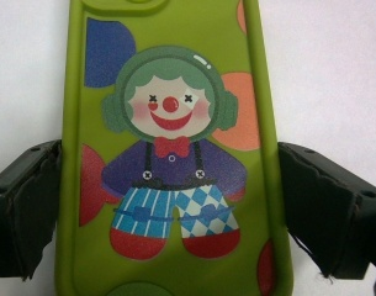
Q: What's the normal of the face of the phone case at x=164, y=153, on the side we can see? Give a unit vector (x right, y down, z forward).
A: (0.16, -0.23, -0.96)
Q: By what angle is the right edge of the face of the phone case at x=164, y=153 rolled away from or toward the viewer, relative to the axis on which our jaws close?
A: 0 degrees
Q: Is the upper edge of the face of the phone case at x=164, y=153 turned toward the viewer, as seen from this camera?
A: no
